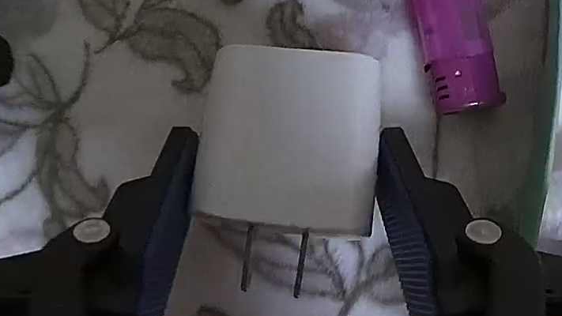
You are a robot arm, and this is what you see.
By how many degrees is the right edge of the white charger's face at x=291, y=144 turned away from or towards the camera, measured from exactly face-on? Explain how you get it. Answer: Normal (right, down, forward): x=-0.03, y=-0.14, z=-0.99
Result: 0 deg
